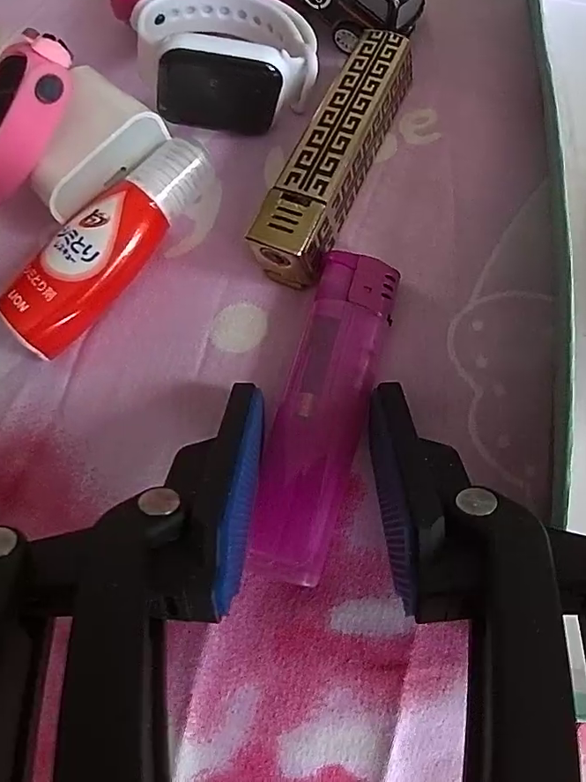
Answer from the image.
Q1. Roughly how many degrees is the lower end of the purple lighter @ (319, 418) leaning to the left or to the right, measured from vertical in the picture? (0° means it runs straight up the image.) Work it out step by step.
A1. Ends: lower (274, 578); upper (361, 255)
Result: Left by 15 degrees

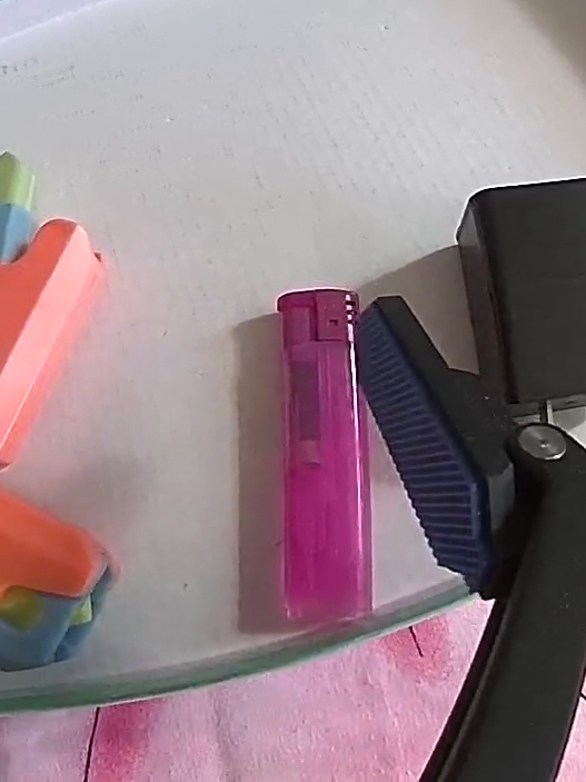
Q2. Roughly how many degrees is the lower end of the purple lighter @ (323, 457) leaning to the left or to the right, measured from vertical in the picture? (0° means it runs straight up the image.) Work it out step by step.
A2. Ends: lower (326, 624); upper (312, 289)
Result: Right by 2 degrees

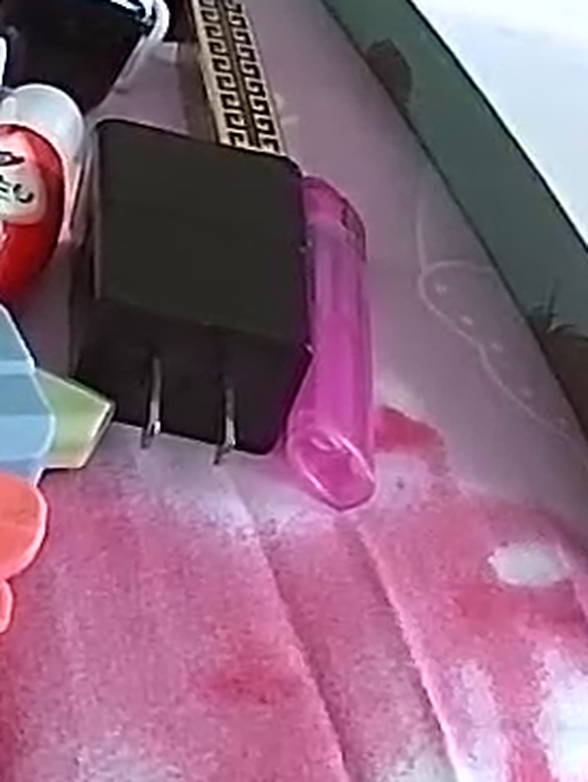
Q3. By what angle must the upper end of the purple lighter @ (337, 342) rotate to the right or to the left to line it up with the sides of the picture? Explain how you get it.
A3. Ends: upper (337, 174); lower (329, 509)
Result: Turn it left by 1 degree

